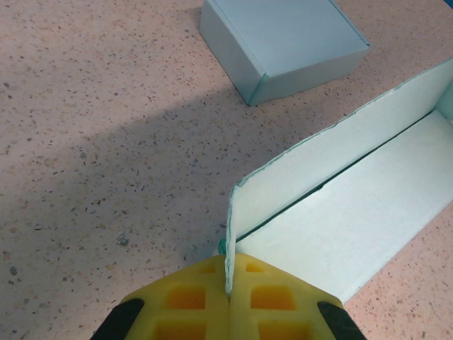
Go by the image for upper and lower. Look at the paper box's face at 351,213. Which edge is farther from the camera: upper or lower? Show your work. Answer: Normal (right, down, forward): [0.25, -0.36, -0.90]
Result: upper
